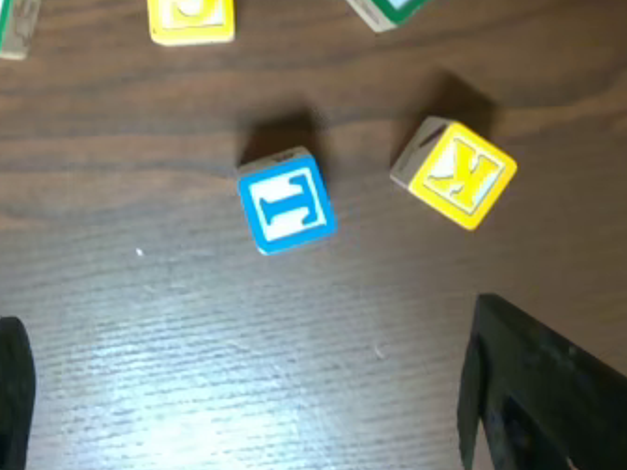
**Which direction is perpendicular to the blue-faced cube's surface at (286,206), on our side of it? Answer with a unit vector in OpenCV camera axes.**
(0.11, 0.23, -0.97)

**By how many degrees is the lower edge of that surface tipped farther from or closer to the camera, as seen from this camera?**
11° farther.

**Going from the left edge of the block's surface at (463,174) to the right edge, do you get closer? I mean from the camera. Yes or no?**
No.

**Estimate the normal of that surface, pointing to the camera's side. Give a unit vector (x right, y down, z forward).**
(0.12, 0.24, -0.96)

